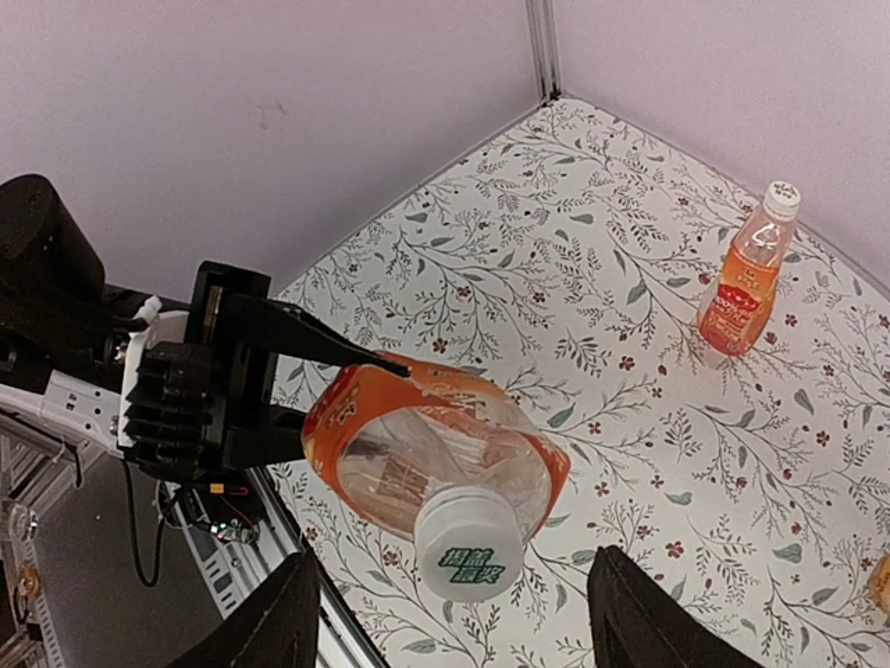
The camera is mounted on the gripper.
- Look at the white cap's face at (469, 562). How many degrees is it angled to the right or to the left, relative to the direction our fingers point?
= 3 deg right
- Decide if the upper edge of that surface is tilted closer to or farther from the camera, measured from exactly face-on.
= closer
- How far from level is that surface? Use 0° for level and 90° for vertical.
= 47 deg
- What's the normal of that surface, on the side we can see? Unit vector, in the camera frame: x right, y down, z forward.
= x=0.05, y=0.25, z=-0.97
